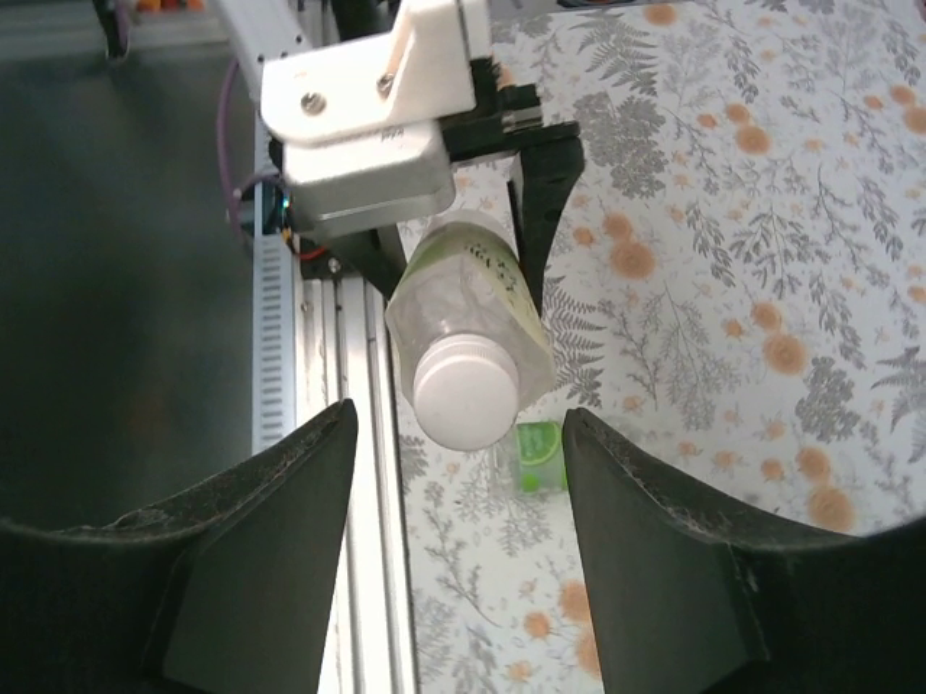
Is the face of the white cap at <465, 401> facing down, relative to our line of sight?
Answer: yep
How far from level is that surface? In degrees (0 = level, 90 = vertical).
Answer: 38°
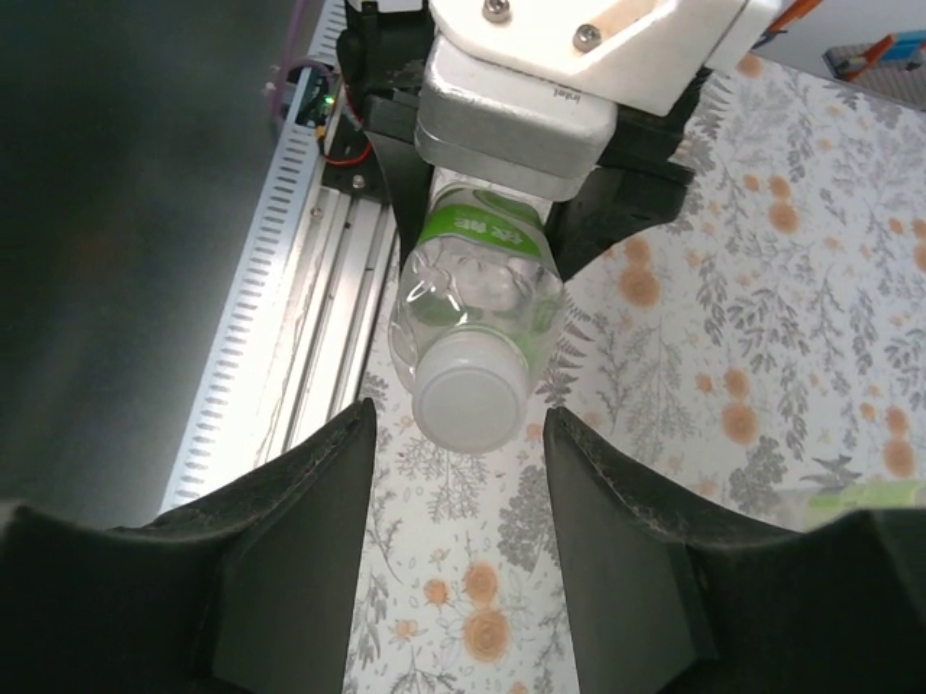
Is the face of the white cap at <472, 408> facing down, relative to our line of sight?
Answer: yep
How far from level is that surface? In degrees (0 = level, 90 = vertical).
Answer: 43°
